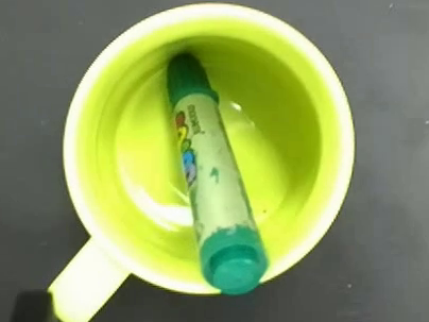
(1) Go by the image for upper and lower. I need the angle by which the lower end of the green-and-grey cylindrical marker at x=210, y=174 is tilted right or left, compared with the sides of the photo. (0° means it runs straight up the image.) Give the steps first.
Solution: Ends: lower x=240, y=293; upper x=180, y=54
Result: 14 degrees right
